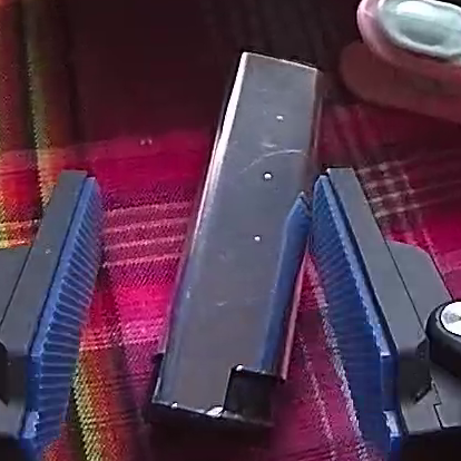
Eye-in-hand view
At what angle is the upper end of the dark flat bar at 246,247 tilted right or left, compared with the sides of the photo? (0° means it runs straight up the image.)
Right by 10 degrees.
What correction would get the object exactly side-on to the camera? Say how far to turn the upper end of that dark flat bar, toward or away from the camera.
Turn it toward the camera by 22 degrees.
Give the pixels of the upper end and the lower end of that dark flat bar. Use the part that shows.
277,57 and 210,435
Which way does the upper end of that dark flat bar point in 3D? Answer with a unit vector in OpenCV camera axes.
x=0.17, y=-0.92, z=0.36
